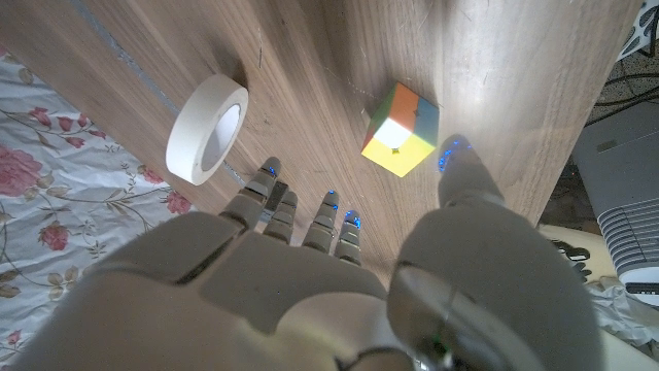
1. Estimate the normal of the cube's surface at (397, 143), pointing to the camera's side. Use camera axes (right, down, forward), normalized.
(-0.30, 0.76, -0.57)
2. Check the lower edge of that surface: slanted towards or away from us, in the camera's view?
away
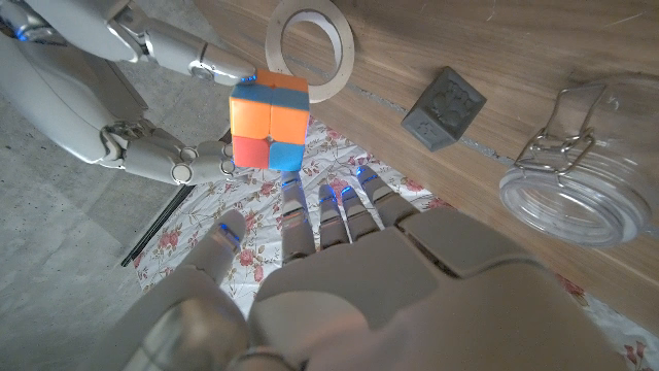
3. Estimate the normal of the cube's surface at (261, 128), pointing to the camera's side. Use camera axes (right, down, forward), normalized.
(0.08, 0.62, -0.78)
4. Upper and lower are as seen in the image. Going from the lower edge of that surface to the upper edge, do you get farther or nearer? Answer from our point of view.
nearer
